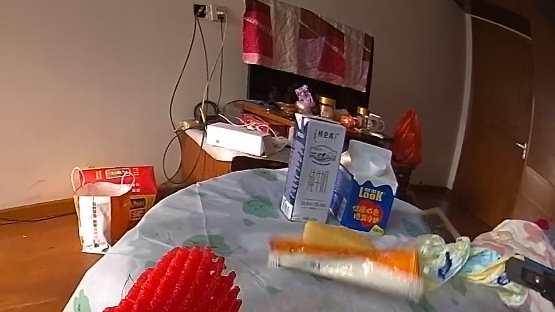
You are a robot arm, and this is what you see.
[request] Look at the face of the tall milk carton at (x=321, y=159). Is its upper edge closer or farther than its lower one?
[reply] Closer.
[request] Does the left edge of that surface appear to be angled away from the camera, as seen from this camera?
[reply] Nope.
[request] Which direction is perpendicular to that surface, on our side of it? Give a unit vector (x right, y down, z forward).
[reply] (0.34, 0.28, -0.90)
